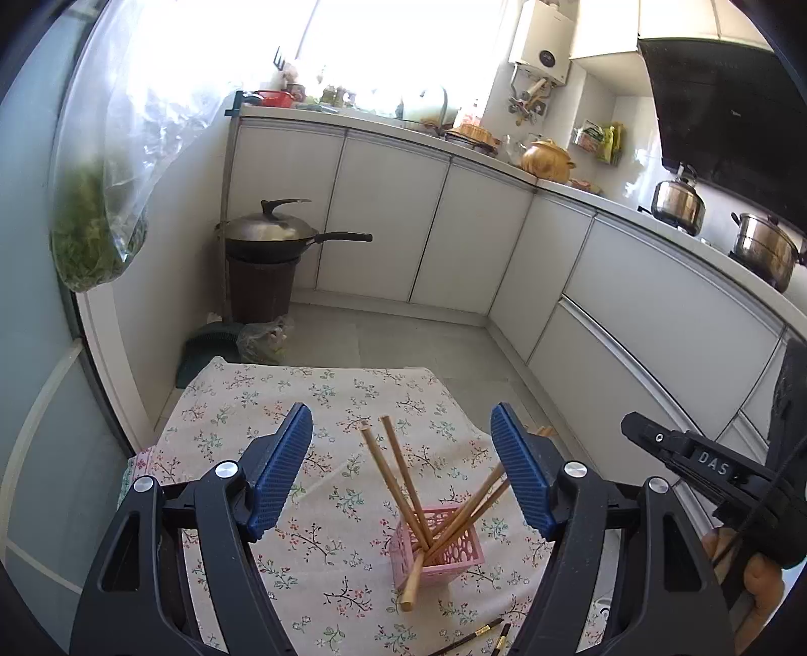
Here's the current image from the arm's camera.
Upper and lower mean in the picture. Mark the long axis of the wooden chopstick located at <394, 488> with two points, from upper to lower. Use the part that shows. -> <364, 427> and <426, 548>
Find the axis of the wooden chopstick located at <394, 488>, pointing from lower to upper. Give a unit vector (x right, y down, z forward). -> (-0.34, -0.93, -0.14)
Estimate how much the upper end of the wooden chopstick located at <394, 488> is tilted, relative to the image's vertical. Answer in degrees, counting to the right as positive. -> -27
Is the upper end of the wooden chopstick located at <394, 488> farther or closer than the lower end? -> closer
